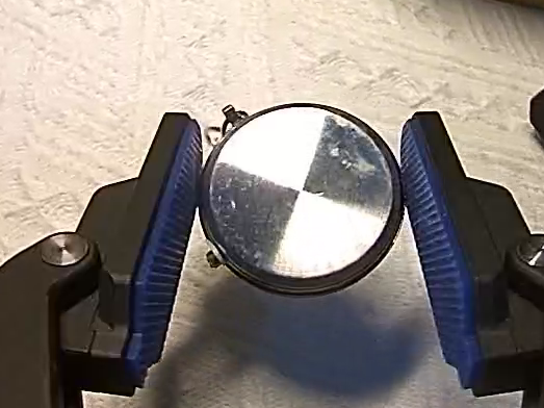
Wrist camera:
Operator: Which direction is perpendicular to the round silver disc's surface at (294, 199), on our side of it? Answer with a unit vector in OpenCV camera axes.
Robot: [-0.13, -0.25, -0.96]
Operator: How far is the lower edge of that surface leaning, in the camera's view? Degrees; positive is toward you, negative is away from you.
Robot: 15
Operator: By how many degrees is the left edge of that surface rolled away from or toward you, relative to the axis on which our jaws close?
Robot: 6 degrees away.
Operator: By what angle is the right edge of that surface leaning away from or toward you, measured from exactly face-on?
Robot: 6 degrees toward.
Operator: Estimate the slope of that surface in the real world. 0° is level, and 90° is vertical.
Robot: 20 degrees.
